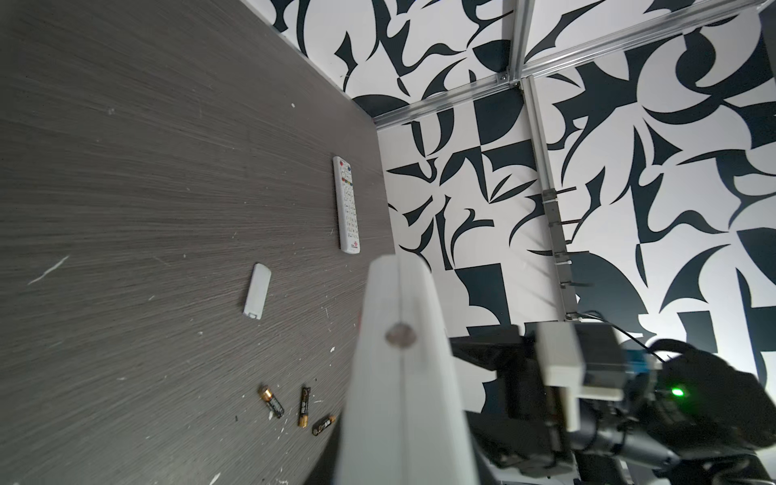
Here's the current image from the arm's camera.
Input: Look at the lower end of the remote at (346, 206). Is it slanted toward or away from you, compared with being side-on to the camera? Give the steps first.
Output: Ends: lower (350, 254); upper (341, 155)
Axis, upper to lower (right, down, forward): x=0.12, y=0.97, z=-0.19
Result: Toward me.
